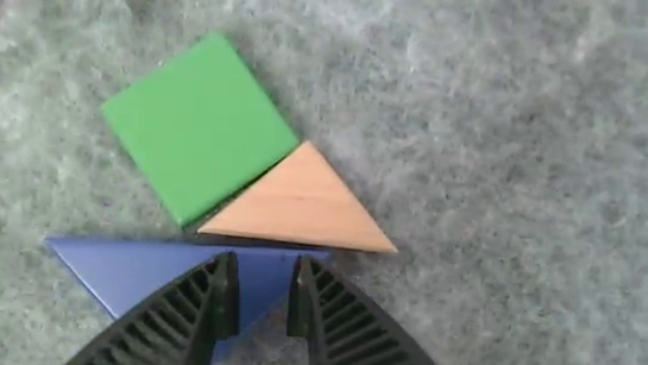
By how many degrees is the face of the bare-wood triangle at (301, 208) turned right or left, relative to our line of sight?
4° right
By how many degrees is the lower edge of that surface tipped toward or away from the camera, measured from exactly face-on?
1° toward
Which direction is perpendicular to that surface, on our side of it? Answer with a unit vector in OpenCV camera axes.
x=0.11, y=-0.07, z=-0.99
